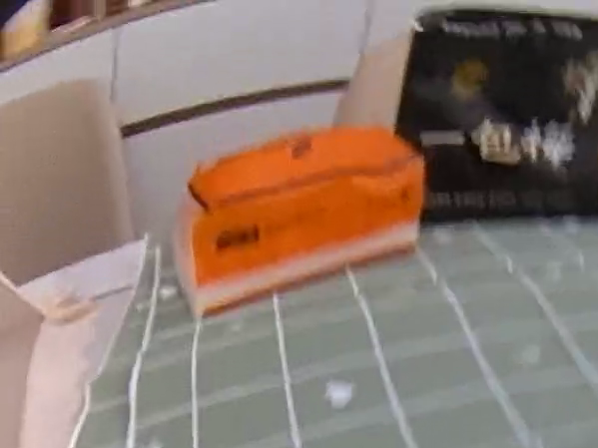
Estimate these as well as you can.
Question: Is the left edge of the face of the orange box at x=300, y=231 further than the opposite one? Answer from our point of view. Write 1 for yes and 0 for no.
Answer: 0

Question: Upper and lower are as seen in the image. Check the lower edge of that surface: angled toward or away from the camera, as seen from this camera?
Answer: Away

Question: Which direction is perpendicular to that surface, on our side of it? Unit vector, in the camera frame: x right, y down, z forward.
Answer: (0.29, 0.28, -0.91)

